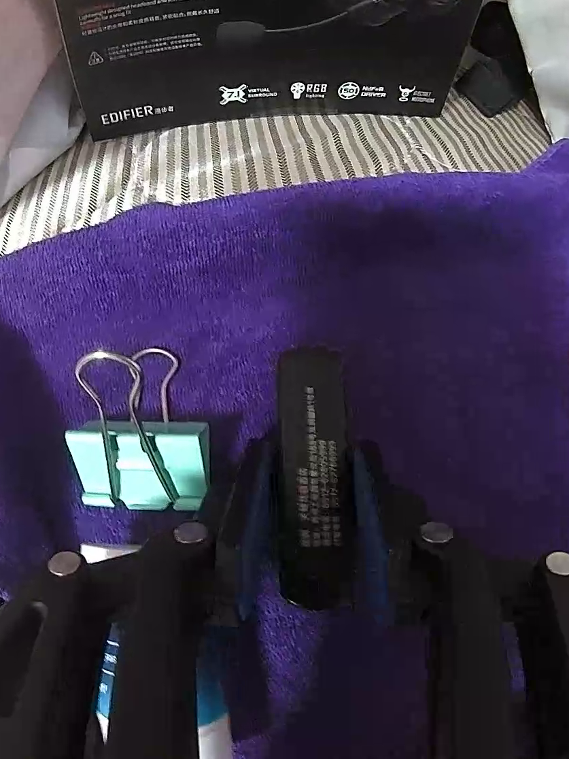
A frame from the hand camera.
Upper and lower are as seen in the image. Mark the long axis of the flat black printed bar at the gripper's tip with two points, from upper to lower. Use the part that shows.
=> x=312, y=346 and x=313, y=610
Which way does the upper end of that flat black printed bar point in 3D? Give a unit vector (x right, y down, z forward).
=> (0.02, -0.94, 0.33)
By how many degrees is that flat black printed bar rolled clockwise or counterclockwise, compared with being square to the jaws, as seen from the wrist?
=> 0 deg
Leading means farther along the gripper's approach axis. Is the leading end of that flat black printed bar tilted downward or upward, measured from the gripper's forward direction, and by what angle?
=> 51 deg up
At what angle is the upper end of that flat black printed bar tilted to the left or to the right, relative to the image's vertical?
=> 0 deg
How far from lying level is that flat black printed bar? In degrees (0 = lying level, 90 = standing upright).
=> 1 deg
